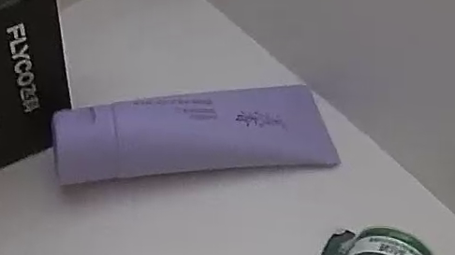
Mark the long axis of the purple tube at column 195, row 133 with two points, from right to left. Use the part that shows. column 338, row 122 and column 53, row 151
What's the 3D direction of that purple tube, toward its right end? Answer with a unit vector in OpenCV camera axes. x=0.93, y=-0.07, z=0.36
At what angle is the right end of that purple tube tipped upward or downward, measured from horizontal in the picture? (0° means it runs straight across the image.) 6° up
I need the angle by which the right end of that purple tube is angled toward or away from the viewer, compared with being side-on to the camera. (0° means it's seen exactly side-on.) 19° away
